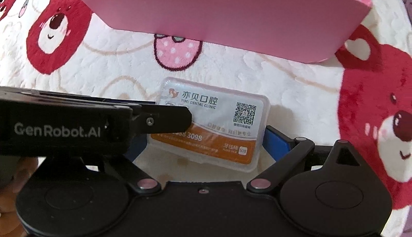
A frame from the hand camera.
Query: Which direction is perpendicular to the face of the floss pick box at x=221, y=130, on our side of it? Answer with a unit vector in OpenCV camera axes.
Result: [-0.16, 0.02, -0.99]
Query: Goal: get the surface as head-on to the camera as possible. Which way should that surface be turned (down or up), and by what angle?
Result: turn it up by 4°
